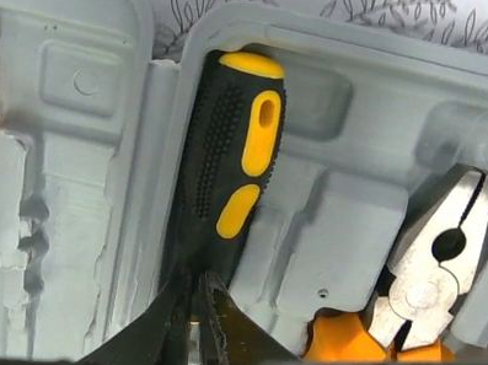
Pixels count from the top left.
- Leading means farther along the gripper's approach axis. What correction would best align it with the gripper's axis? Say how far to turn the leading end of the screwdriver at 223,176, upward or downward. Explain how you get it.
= Ends: upper 257,52; lower 191,293
Axis, lower to upper (right, down, forward): x=0.26, y=-0.90, z=-0.34
Fingers: x=-0.06, y=-0.72, z=0.70
Result: Turn it down by 66 degrees
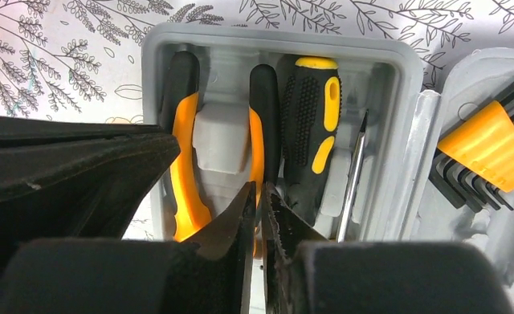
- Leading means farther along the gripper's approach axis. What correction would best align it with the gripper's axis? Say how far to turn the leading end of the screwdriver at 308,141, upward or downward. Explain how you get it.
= Ends: upper 318,57; lower 299,223
Axis, lower to upper (right, down, forward): x=0.03, y=-0.90, z=-0.44
Fingers: x=0.01, y=-0.78, z=0.62
Result: Turn it down by 64 degrees
